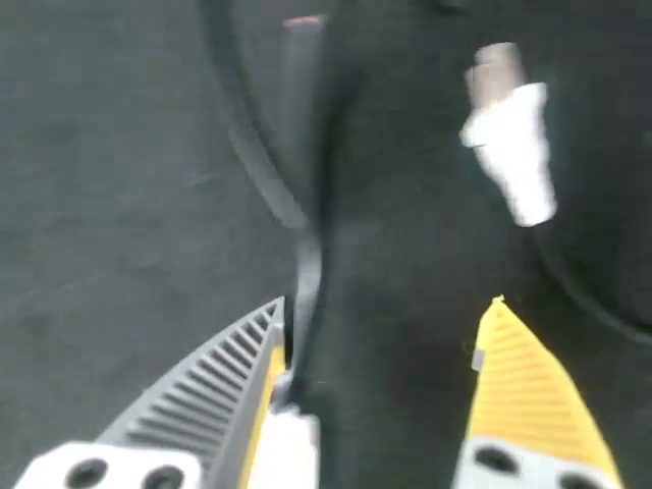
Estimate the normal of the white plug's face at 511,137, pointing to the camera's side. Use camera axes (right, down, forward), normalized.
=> [-0.01, 0.39, -0.92]
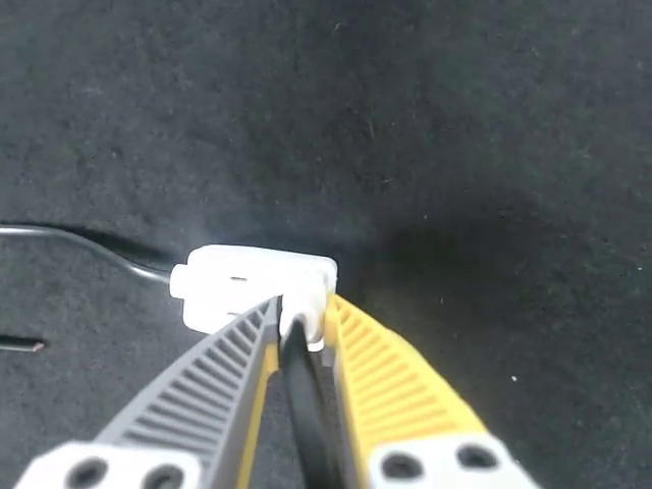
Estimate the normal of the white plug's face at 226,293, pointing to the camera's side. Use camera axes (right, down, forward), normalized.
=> [-0.29, 0.03, -0.96]
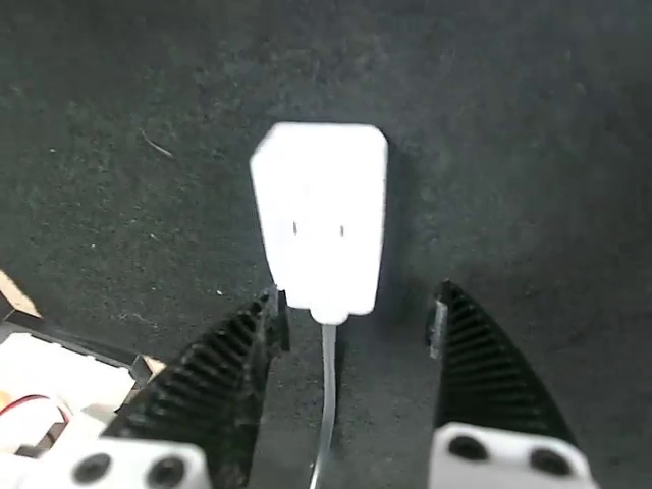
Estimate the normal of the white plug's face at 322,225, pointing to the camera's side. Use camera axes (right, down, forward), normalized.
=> [-0.15, 0.60, -0.78]
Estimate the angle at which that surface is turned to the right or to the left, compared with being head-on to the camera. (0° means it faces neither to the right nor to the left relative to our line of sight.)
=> 11° left
